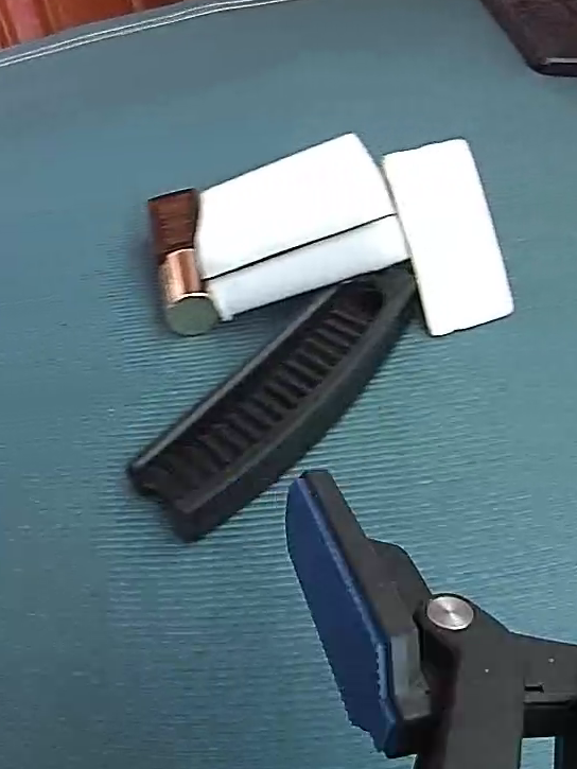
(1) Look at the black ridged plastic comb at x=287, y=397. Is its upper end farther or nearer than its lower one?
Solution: farther
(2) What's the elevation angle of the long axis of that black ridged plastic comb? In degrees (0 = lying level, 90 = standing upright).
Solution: 1°
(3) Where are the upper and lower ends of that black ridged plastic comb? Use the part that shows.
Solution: x=407, y=269 and x=160, y=518
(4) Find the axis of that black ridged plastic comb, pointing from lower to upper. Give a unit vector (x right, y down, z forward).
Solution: x=0.64, y=-0.64, z=0.43
